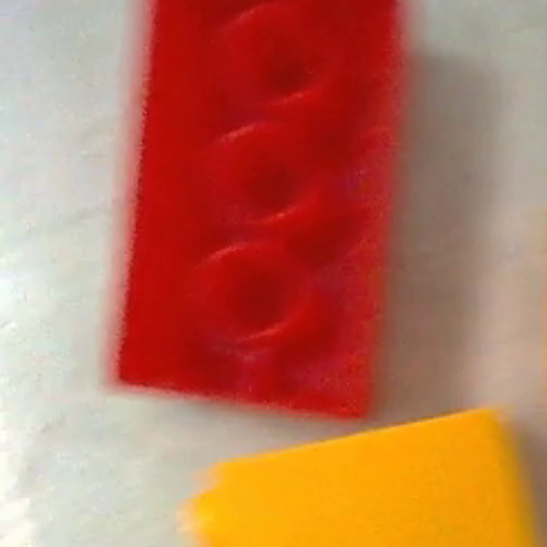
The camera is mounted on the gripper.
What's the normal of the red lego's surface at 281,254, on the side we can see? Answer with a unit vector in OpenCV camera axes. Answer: [-0.13, -0.15, -0.98]
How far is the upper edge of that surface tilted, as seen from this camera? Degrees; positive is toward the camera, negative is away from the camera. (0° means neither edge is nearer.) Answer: -10
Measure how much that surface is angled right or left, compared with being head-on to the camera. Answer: 7 degrees left
